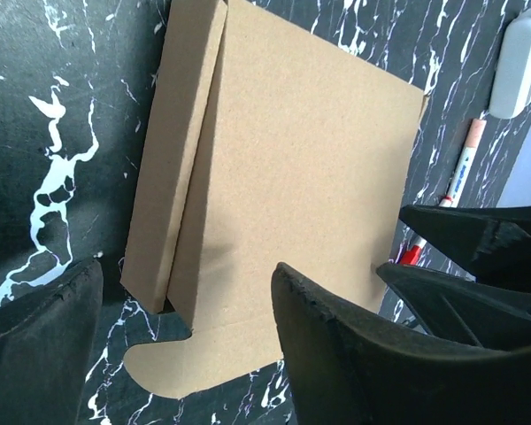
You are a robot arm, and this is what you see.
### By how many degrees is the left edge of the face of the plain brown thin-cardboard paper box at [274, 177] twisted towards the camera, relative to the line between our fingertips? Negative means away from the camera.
39

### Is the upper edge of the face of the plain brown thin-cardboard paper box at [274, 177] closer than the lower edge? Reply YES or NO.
YES

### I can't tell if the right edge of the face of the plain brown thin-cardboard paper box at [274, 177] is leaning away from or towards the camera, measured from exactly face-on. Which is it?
Away

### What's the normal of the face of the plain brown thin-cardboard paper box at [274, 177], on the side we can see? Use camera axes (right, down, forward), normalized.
x=0.76, y=0.20, z=-0.61

